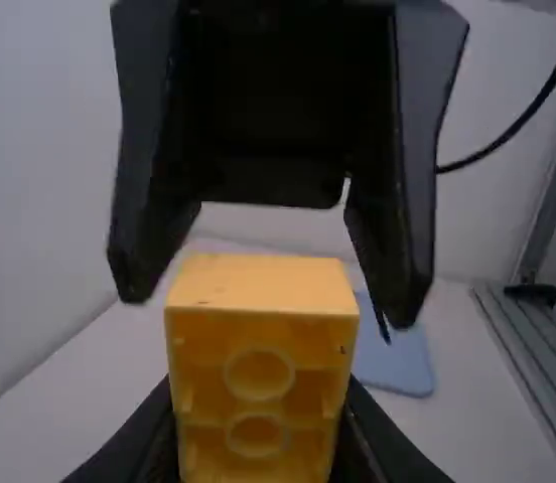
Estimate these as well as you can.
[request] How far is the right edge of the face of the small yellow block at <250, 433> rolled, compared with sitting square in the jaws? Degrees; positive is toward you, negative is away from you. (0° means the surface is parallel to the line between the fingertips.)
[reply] 1
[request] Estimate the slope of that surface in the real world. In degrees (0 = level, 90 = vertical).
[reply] 90°
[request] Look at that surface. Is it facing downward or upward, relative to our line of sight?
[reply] down
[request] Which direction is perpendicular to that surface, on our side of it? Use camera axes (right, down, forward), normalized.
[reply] (0.03, 0.36, -0.93)
